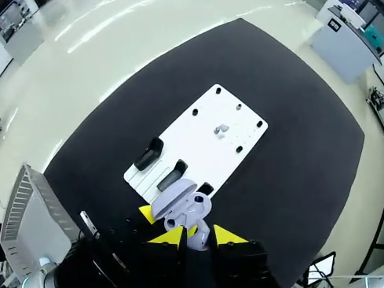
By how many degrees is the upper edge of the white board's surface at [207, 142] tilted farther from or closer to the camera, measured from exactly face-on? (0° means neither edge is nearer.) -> 20° farther
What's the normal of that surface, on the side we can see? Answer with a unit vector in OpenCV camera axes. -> x=0.02, y=-0.33, z=-0.94
